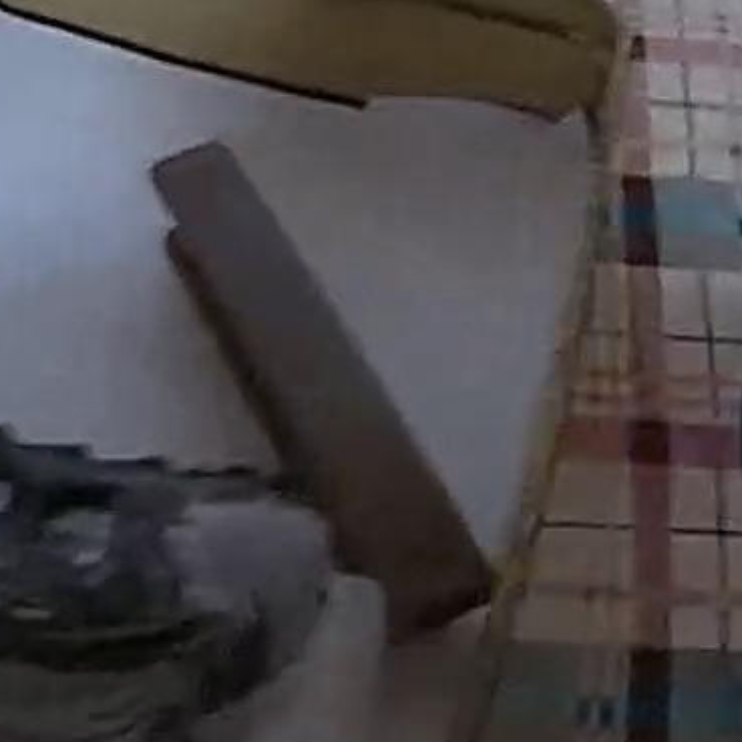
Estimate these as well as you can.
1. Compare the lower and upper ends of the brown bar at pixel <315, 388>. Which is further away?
Upper.
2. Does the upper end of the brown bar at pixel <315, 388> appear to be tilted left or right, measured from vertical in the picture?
Left.
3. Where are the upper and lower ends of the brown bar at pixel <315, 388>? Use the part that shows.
<182, 150> and <450, 623>
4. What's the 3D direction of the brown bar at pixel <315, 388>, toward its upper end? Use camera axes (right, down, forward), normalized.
(-0.46, -0.76, 0.47)
